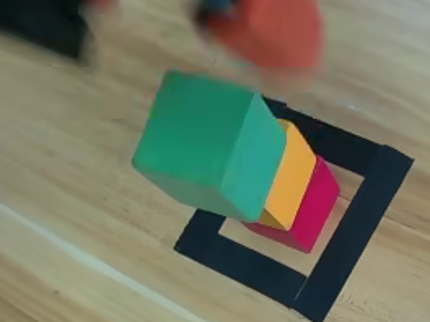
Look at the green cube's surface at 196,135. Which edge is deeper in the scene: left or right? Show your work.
Normal (right, down, forward): x=-0.42, y=-0.35, z=-0.84
Result: Left
